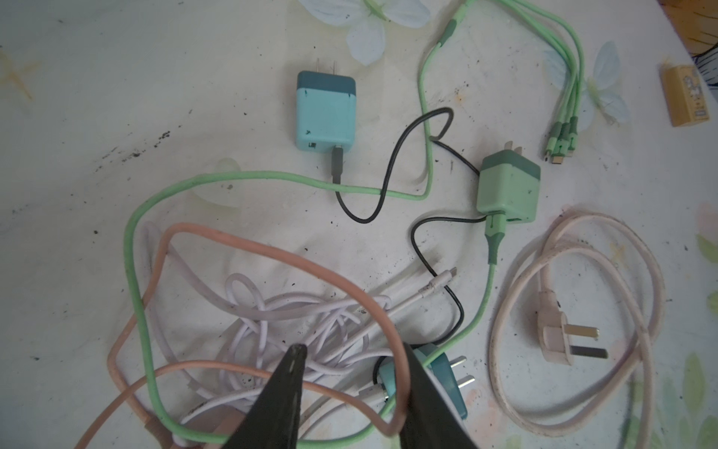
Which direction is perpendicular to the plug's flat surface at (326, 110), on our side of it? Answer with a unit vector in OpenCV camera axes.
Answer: [0.23, -0.02, -0.97]
